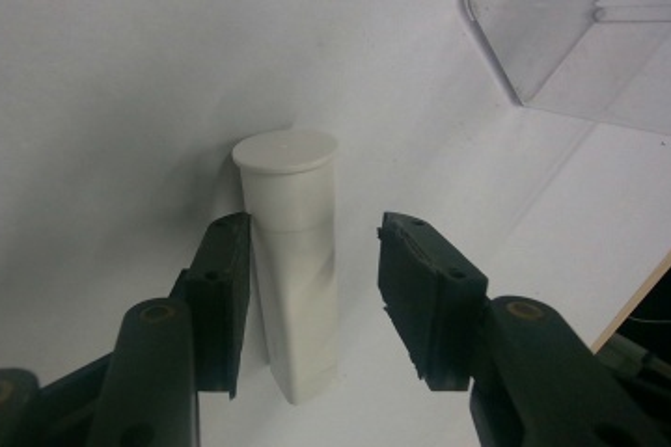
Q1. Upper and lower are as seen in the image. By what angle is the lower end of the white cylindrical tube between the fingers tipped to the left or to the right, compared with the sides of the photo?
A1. 4° to the right

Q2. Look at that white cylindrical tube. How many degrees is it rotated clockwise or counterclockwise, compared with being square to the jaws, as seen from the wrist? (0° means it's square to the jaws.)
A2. 5° counterclockwise

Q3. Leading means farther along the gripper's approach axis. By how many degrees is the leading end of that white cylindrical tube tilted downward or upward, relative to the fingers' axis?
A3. 75° downward

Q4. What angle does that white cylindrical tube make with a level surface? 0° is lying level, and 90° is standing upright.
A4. 4°

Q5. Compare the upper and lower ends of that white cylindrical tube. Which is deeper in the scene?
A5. The lower end

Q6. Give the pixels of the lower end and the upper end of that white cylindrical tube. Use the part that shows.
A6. (306, 402) and (286, 130)

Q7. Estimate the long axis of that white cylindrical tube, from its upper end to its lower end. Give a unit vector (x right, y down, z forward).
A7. (0.01, 0.85, 0.53)

